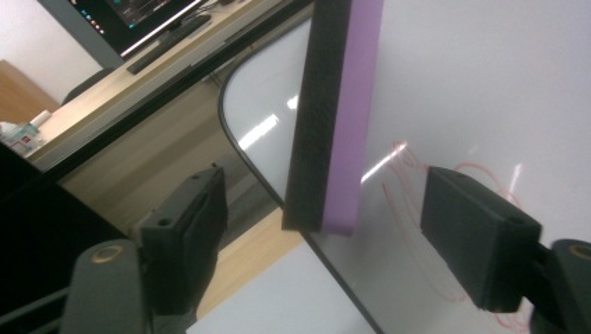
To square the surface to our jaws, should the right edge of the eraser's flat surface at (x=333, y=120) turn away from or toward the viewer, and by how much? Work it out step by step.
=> Normal (right, down, forward): [-0.04, -0.01, -1.00]
Line between the fingertips: [1.00, 0.00, 0.00]
Result: turn it away from the viewer by 2°
